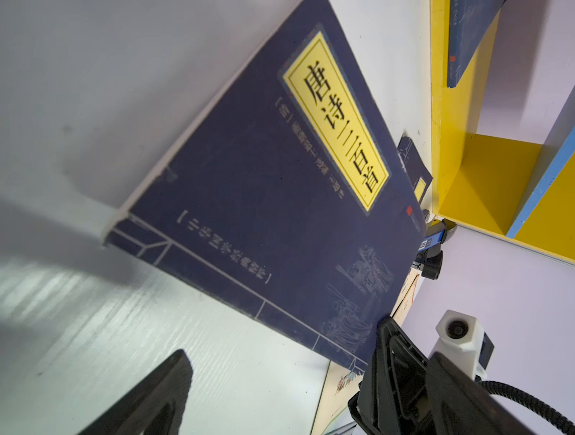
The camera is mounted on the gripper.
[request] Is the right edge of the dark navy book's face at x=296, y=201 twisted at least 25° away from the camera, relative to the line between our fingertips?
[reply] yes
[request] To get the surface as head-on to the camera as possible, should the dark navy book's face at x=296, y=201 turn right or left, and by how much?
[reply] turn it 42° left
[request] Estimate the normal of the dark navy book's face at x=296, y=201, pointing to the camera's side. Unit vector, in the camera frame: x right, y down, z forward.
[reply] (0.64, 0.15, -0.76)
